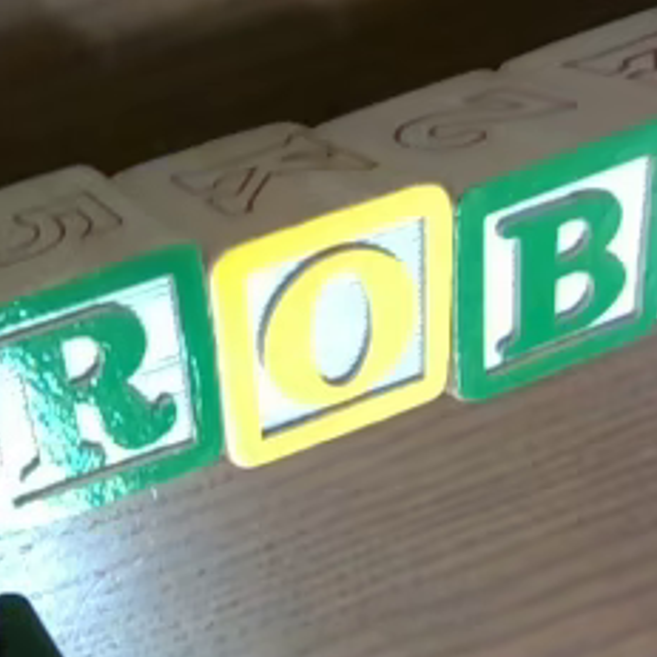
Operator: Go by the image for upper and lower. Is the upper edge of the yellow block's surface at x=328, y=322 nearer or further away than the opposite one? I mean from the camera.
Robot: Nearer.
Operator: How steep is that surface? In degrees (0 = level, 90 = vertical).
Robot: 1°.
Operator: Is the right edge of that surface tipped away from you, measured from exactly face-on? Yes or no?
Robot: Yes.
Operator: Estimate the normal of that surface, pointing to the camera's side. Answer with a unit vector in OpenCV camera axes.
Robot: x=0.57, y=0.39, z=-0.72
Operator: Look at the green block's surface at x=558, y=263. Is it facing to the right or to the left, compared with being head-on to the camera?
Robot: Right.
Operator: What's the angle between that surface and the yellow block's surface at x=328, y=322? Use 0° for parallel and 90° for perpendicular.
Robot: 1°.
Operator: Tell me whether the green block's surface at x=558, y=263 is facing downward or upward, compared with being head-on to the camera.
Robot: Down.
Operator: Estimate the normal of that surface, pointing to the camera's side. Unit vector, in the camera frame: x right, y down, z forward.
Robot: x=0.56, y=0.40, z=-0.72
